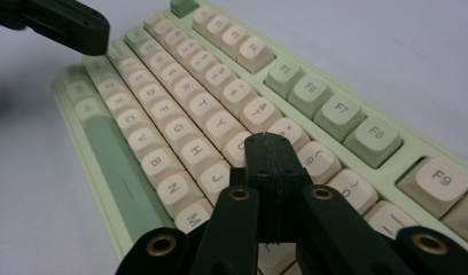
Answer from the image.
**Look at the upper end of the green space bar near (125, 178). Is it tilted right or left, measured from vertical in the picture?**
left

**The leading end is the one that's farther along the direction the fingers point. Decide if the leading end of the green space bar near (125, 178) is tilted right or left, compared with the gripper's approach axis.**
left

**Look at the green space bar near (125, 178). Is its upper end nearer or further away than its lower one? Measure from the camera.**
further away

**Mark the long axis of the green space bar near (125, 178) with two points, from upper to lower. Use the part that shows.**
(94, 117) and (155, 238)

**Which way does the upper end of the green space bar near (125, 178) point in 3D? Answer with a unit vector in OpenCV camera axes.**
x=-0.58, y=-0.62, z=0.54

